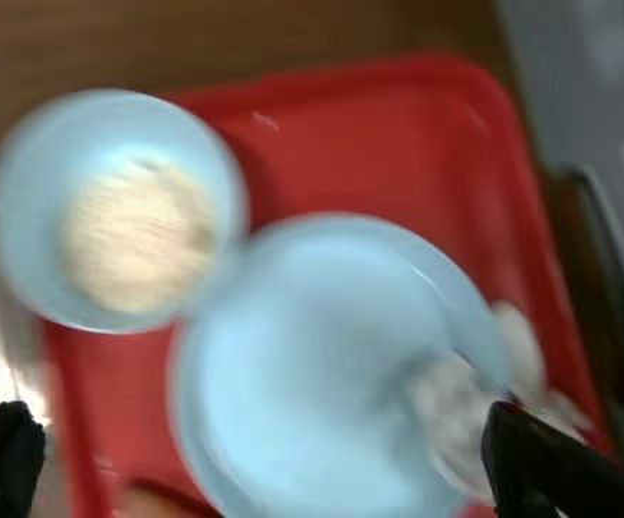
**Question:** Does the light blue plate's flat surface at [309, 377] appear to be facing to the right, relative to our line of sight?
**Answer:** yes

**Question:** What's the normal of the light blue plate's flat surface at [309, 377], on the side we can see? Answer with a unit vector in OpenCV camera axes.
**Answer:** (0.21, -0.10, -0.97)

